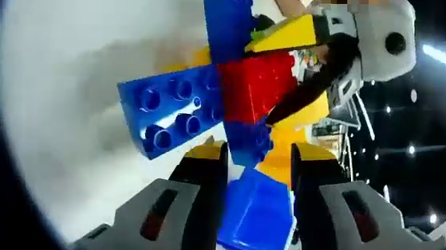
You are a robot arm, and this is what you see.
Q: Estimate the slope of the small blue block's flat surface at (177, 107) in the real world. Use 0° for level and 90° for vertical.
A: 10 degrees
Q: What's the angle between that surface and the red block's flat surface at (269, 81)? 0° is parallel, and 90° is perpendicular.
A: 6 degrees
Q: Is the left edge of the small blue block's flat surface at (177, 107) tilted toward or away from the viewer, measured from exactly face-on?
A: Toward
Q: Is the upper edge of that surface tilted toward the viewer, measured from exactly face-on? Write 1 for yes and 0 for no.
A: 1
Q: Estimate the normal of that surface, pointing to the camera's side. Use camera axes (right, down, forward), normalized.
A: [0.73, 0.16, -0.67]
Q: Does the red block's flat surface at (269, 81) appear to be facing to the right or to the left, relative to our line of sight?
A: Right
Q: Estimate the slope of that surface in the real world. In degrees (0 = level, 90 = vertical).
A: 15 degrees
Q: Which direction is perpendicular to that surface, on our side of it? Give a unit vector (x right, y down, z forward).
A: [0.66, 0.13, -0.74]
